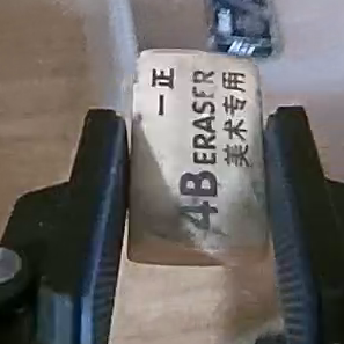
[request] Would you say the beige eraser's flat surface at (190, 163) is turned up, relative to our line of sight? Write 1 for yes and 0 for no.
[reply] 1
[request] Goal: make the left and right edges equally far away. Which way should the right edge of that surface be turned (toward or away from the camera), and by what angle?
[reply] Turn it toward the camera by 8°
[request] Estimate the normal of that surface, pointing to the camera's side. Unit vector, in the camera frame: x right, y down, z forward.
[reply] (0.10, -0.36, -0.93)
